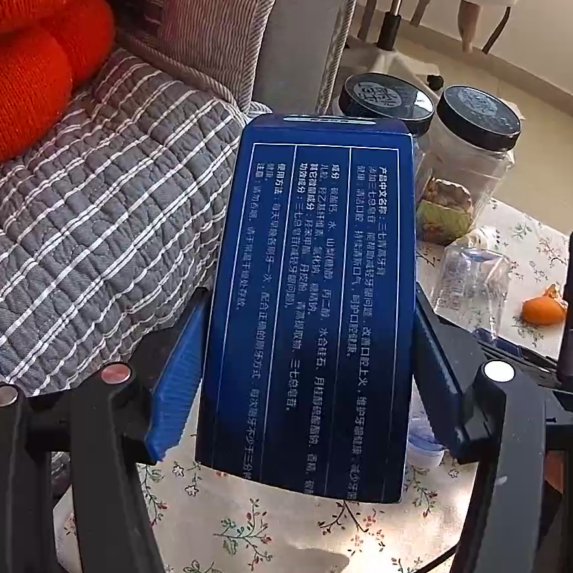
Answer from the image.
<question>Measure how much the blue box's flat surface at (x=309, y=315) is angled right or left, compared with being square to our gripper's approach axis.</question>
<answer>left by 7 degrees</answer>
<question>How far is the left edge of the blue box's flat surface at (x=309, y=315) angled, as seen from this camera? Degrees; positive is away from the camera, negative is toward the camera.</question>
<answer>4</answer>
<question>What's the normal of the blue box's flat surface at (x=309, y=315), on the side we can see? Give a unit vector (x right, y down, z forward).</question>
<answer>(-0.13, -0.17, -0.98)</answer>
